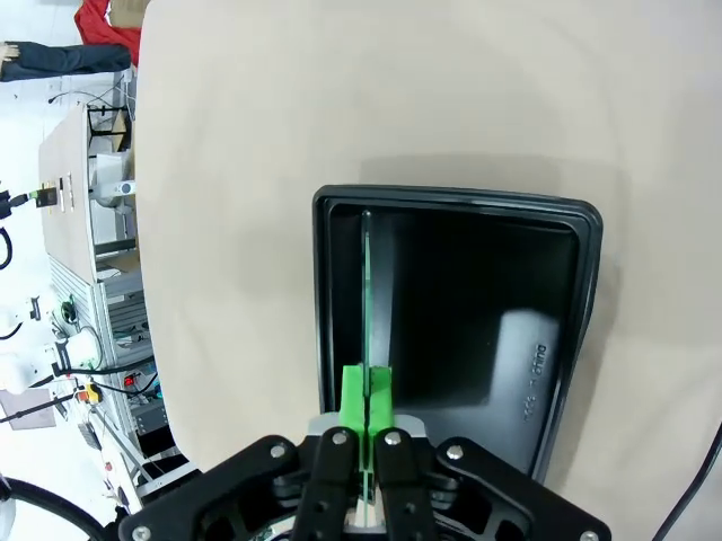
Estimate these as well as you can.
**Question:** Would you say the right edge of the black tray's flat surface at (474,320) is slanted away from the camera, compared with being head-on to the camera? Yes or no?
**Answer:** No

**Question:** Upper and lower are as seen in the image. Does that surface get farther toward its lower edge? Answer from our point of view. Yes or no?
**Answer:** Yes

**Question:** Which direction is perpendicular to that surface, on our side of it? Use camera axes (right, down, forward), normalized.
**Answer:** (-0.60, 0.19, -0.78)

